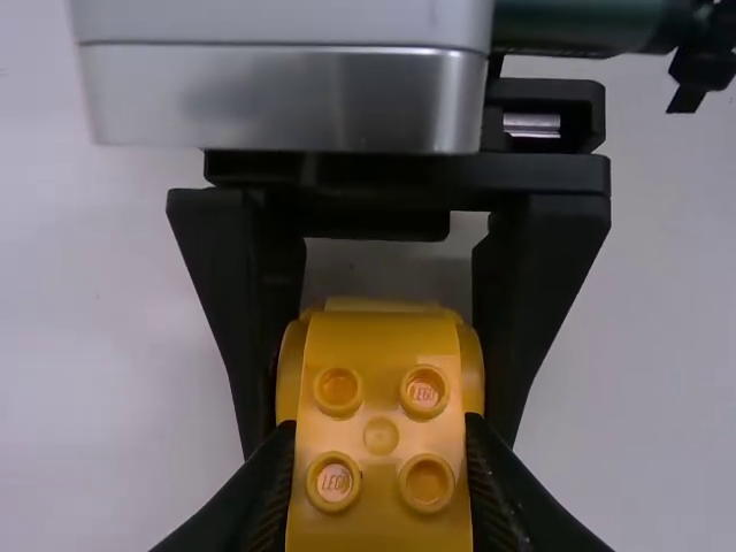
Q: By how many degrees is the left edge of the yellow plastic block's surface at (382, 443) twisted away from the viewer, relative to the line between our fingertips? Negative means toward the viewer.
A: -2
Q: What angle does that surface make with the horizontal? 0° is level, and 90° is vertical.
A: 3°
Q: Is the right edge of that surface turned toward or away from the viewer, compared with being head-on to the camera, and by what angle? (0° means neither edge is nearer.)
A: 2° away
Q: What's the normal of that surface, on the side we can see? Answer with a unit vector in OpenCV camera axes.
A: x=0.01, y=-0.47, z=-0.88
